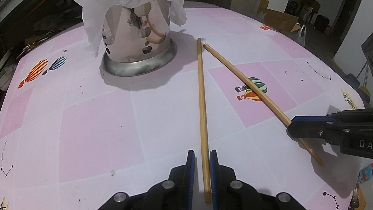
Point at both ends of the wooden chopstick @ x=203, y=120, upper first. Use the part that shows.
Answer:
x=198, y=38 and x=207, y=203
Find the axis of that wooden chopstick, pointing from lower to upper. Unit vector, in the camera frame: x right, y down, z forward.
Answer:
[0.02, -0.78, 0.63]
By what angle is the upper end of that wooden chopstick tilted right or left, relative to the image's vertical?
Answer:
3° left.
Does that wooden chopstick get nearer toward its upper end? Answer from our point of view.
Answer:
No.
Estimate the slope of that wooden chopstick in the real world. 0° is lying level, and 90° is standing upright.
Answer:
0°.
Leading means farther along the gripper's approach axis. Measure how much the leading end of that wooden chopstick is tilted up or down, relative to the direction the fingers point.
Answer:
40° up.
